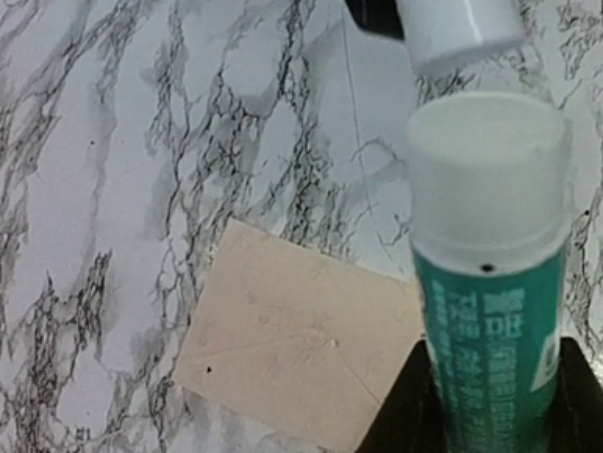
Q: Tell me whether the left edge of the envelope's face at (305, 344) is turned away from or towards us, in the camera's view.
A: away
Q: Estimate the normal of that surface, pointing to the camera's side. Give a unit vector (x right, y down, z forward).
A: [-0.22, -0.23, -0.95]
